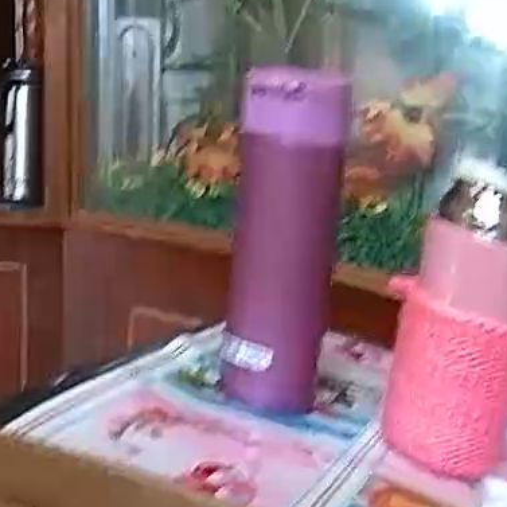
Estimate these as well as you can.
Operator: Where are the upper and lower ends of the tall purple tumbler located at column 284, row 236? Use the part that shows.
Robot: column 295, row 63 and column 262, row 411
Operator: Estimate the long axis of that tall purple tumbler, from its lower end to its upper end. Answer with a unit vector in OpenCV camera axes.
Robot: (0.14, -0.98, -0.13)
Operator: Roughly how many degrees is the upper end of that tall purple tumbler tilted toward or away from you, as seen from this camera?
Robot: 6 degrees toward.
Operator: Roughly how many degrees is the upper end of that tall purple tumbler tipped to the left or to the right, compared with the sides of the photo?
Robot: 5 degrees right.
